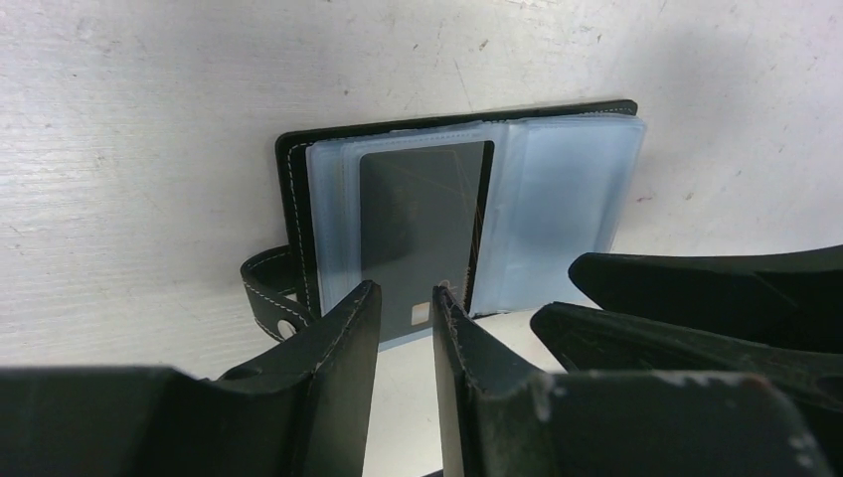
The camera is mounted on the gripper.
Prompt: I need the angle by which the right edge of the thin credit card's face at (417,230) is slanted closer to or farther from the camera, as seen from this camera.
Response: 29° farther

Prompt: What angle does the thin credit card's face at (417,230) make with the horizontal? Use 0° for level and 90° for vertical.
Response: 1°

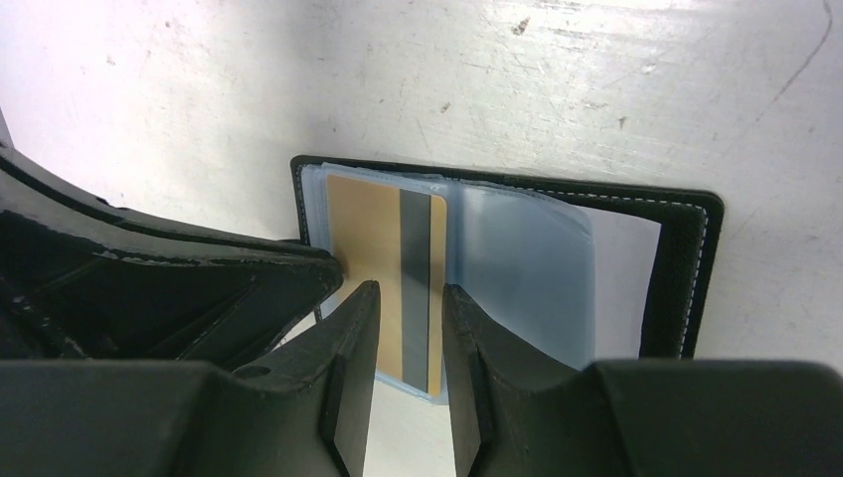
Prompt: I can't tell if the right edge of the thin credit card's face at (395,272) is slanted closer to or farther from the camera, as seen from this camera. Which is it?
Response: closer

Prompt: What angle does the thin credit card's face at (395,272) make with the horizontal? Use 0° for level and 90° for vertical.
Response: 3°

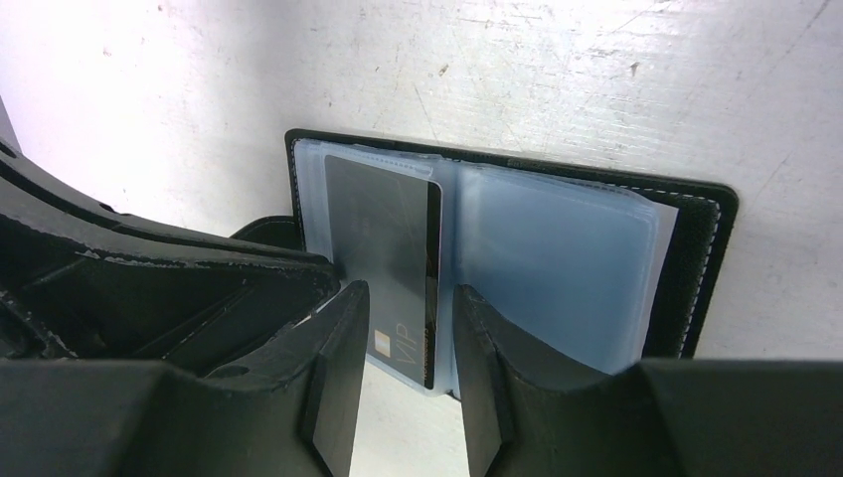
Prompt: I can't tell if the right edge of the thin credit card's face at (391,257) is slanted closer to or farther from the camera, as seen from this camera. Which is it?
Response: closer

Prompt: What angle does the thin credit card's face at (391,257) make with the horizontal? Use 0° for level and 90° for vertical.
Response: 3°

